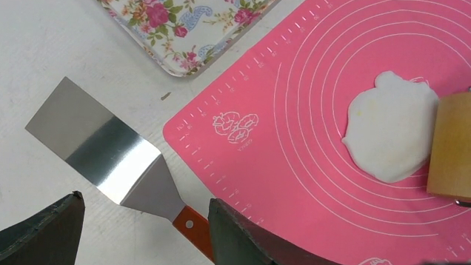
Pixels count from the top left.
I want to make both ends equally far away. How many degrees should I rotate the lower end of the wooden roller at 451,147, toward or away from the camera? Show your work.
Ends: lower 448,200; upper 455,93
Axis, upper to lower (right, down, forward): [-0.05, 0.99, -0.13]
Result: turn it 5° away from the camera

